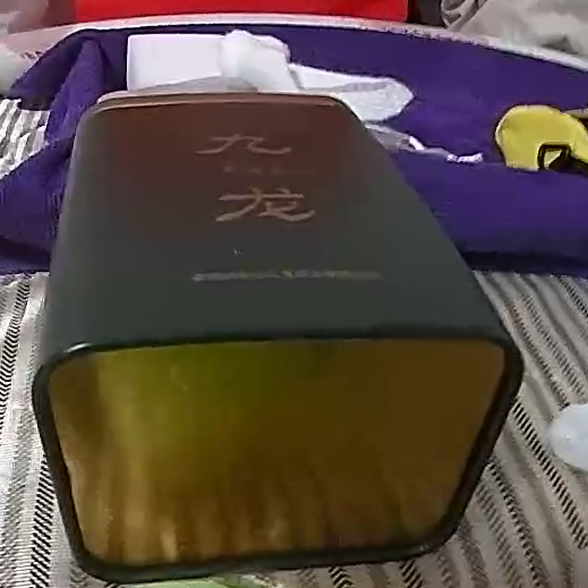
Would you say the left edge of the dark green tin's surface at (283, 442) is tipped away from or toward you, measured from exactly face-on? Toward.
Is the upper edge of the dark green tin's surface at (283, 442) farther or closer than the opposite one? Closer.
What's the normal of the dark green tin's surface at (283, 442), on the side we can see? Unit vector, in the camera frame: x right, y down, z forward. (0.17, 0.56, -0.81)
